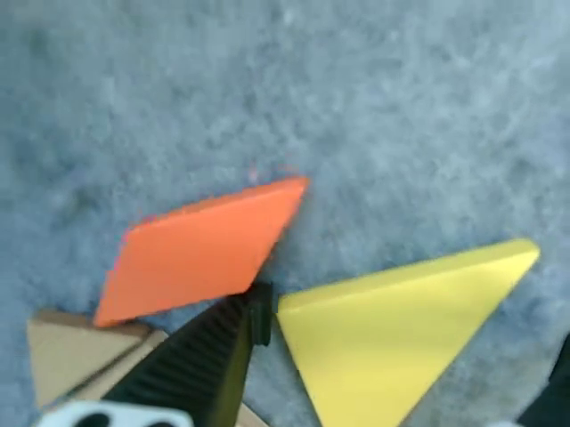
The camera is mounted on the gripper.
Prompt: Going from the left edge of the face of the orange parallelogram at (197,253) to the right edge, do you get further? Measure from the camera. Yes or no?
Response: no

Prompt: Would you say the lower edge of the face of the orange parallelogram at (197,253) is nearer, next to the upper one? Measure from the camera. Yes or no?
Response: no

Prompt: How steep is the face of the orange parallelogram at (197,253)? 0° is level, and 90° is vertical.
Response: 1°

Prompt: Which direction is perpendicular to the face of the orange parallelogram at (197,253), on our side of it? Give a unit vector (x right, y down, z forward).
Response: [-0.10, 0.38, -0.92]

